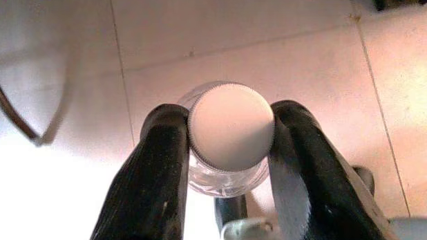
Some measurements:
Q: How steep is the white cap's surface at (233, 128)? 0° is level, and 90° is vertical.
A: 4°.
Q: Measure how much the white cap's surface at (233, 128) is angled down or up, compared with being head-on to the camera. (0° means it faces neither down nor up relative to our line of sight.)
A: 3° up.
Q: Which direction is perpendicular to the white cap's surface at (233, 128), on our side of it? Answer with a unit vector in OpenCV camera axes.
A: x=0.04, y=-0.09, z=-1.00
